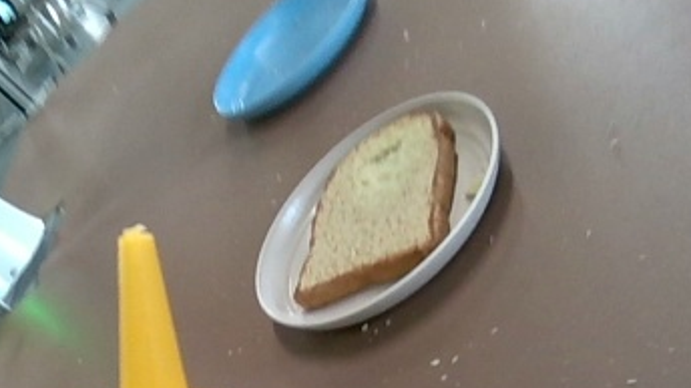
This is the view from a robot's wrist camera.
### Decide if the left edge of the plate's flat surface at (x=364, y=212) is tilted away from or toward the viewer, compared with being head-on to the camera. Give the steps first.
Normal (right, down, forward): [-0.60, -0.64, -0.48]
Result: away

